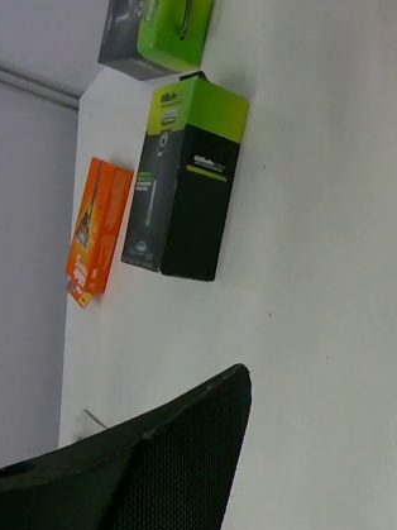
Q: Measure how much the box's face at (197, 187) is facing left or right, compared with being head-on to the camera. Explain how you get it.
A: Normal (right, down, forward): [0.38, 0.09, -0.92]
Result: 22 degrees right.
